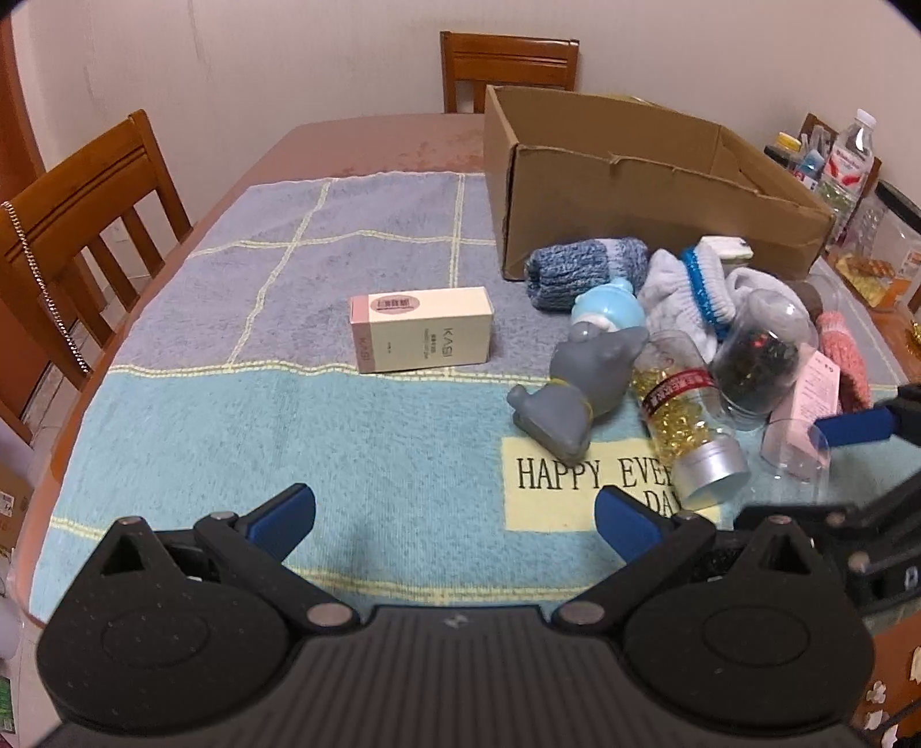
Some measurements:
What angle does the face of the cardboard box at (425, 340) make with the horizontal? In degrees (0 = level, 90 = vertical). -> 87°
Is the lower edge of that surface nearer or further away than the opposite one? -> Further away
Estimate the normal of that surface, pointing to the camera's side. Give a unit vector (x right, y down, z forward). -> (0.15, 0.72, -0.68)
